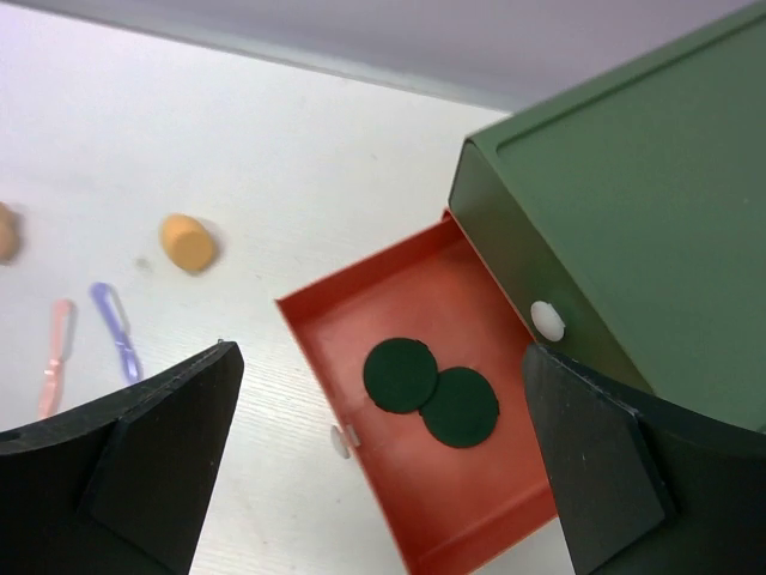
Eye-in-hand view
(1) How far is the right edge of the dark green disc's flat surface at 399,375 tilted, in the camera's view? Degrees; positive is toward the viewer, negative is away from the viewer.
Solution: 0
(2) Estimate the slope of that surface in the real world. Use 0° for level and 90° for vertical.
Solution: 5°.
